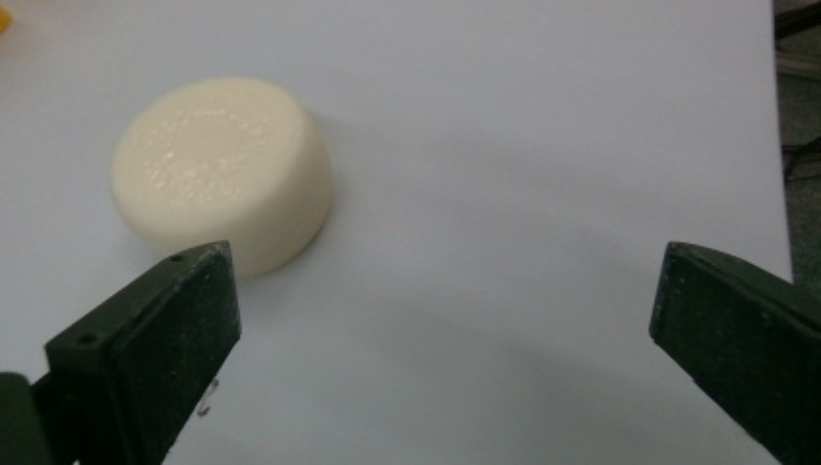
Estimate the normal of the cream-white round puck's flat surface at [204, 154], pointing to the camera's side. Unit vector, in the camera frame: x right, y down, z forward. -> (-0.04, -0.45, -0.89)
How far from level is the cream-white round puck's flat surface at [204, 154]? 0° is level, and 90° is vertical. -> 1 degree
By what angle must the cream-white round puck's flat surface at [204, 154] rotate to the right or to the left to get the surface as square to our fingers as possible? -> turn it to the right by 4 degrees
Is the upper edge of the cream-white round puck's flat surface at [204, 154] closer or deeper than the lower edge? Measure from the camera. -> deeper
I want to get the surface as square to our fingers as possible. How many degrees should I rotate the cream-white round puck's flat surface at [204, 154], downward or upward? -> turn it downward by 45 degrees
